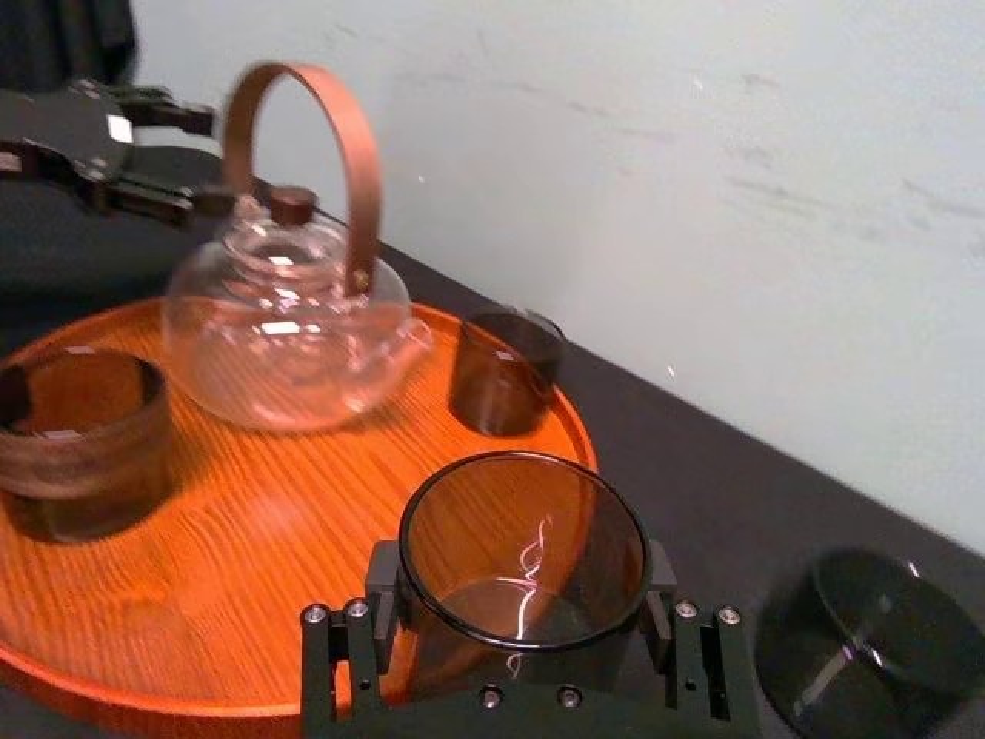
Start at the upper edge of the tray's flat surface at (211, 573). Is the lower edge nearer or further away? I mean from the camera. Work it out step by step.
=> Normal (right, down, forward): x=0.18, y=-0.85, z=-0.50
Result: Nearer
